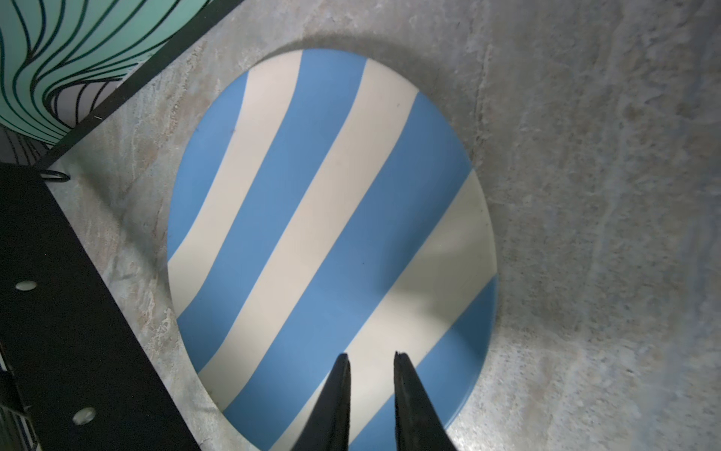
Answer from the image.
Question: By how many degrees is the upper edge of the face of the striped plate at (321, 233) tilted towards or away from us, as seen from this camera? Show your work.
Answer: Normal (right, down, forward): x=-0.41, y=0.05, z=-0.91
Result: 6° towards

